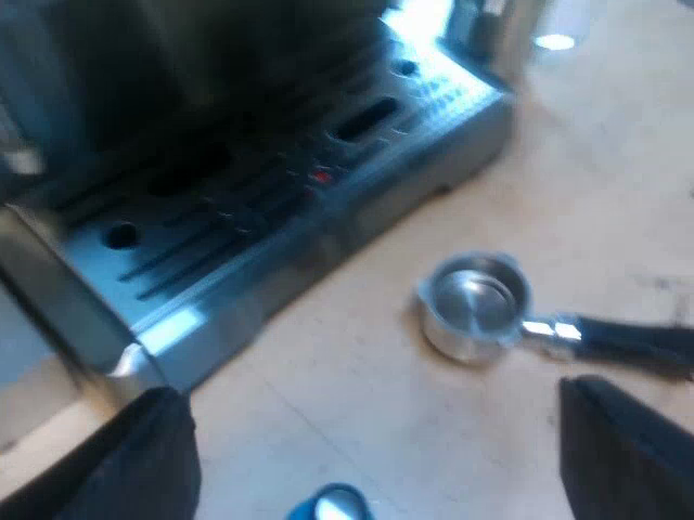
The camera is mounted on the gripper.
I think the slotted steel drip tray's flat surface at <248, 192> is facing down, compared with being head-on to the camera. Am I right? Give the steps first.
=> Normal (right, down, forward): (0.07, -0.60, -0.80)
Result: No.
